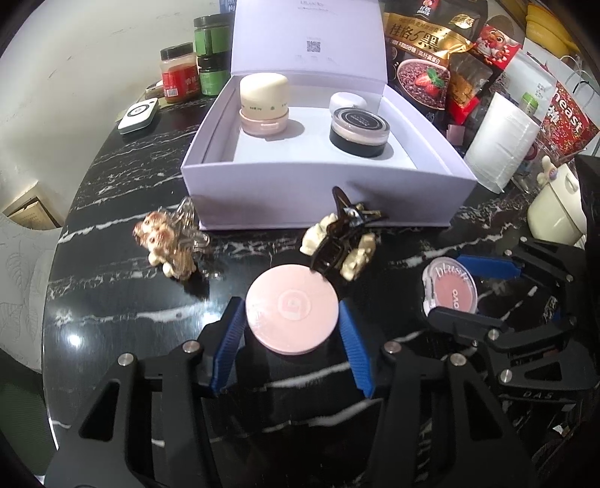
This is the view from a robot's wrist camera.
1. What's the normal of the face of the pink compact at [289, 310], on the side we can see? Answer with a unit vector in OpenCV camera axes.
x=-0.01, y=-0.51, z=-0.86
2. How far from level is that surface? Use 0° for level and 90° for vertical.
6 degrees.
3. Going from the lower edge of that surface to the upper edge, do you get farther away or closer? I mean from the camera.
Farther away.
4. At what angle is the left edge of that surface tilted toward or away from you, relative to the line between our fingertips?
Away by 3 degrees.
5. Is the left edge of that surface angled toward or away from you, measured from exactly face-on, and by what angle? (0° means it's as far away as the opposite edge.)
Away by 3 degrees.
